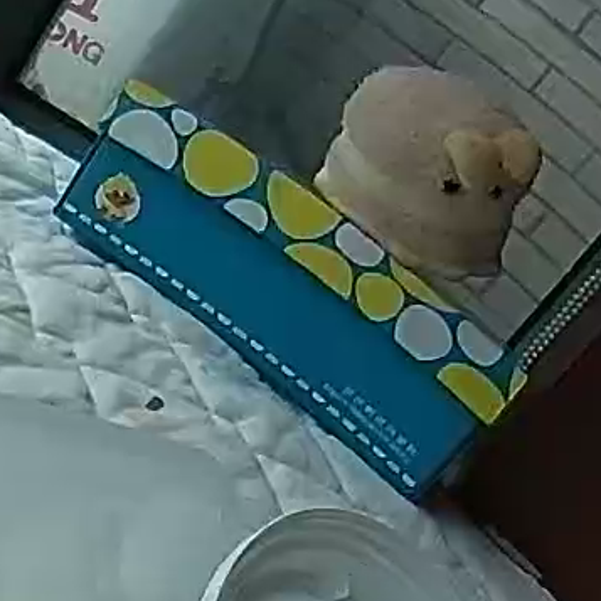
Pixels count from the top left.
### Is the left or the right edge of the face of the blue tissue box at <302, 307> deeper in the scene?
Left.

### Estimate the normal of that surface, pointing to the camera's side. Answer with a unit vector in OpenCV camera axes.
[-0.25, 0.10, -0.96]

